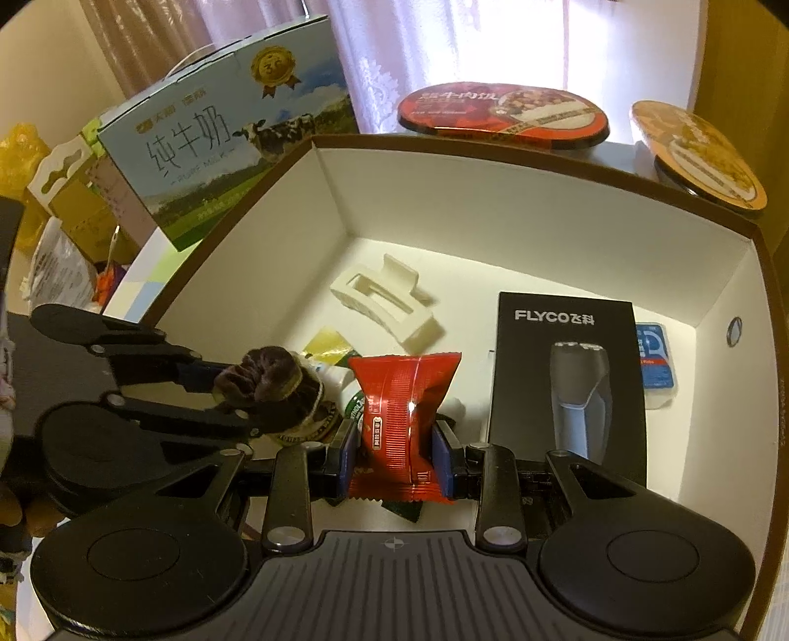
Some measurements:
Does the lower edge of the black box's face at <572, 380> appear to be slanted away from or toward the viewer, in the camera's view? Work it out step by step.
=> Normal (right, down, forward): x=-0.21, y=-0.54, z=-0.81
Result: Toward the viewer.
